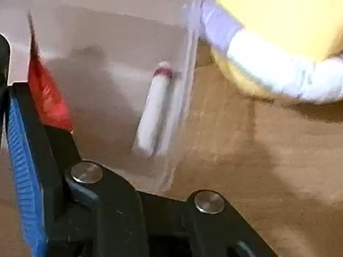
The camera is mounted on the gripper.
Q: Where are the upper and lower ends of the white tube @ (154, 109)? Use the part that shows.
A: (165, 62) and (142, 155)
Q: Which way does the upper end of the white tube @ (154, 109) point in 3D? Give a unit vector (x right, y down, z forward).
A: x=0.14, y=-0.76, z=0.64
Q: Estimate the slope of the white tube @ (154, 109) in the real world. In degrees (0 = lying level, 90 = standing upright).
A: 1 deg
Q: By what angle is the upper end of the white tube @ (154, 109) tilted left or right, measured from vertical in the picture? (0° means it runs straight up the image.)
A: right by 14 deg
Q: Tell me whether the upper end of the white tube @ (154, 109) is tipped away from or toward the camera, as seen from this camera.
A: away from the camera
